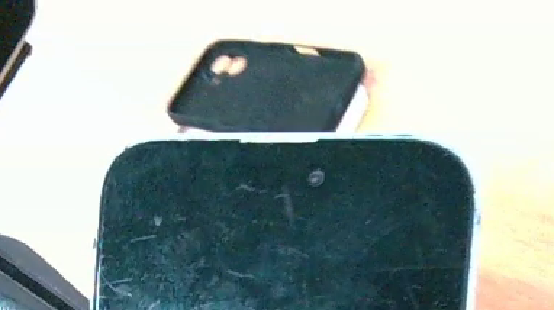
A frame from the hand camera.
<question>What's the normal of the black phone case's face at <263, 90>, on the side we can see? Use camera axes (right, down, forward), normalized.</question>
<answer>[-0.43, -0.65, -0.63]</answer>
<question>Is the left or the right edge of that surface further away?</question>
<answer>left</answer>
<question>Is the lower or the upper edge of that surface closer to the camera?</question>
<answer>lower</answer>
